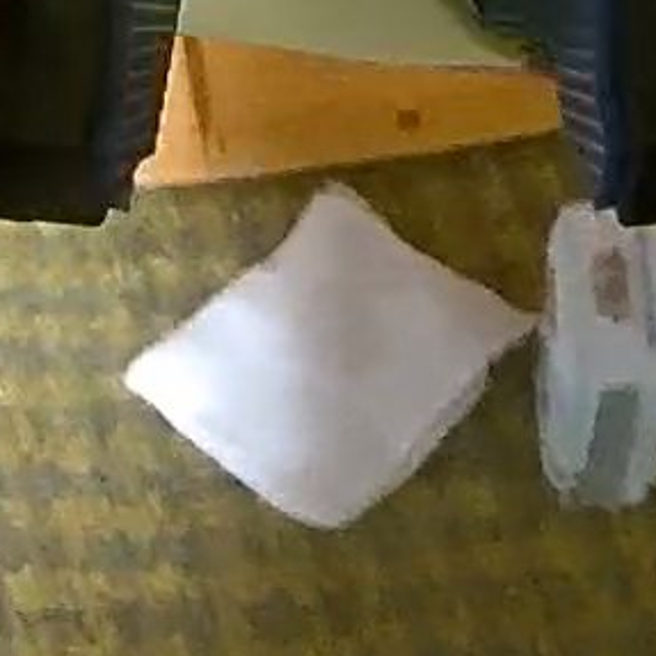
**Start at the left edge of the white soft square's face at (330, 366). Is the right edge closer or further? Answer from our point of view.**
Closer.

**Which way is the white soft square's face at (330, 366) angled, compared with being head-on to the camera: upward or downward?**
Upward.

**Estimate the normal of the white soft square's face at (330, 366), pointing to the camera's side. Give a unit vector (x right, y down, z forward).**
[-0.13, -0.45, -0.88]

